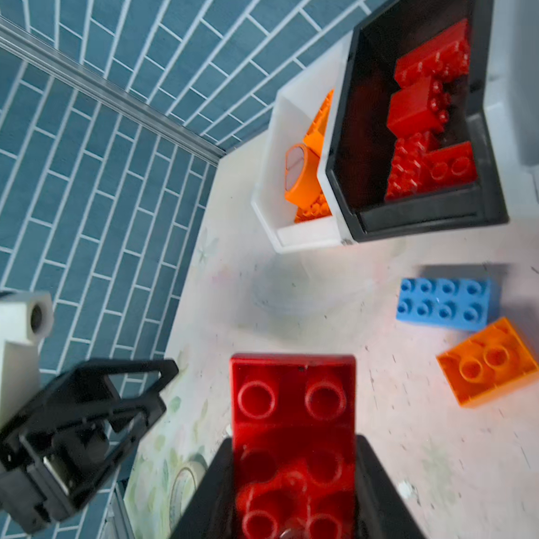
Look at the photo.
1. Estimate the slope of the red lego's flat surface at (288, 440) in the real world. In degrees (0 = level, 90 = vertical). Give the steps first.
Normal (right, down, forward): x=-0.12, y=0.01, z=-0.99
Up: x=-0.79, y=-0.30, z=-0.53
Result: 52°
